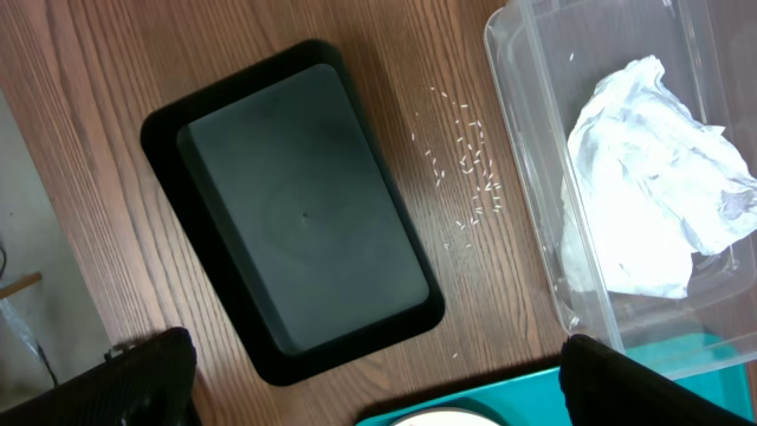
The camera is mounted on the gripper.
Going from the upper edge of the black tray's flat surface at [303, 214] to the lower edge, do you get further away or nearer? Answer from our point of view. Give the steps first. Normal (right, down, forward): (-0.03, 0.15, -0.99)
Result: Further away
